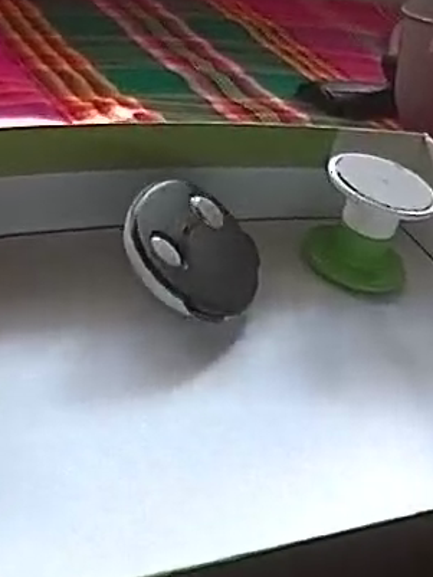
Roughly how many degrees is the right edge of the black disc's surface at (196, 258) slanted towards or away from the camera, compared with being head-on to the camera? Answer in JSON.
{"direction": "away", "degrees": 32}
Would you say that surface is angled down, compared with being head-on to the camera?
No
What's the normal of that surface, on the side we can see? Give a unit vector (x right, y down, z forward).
[0.50, -0.37, -0.79]
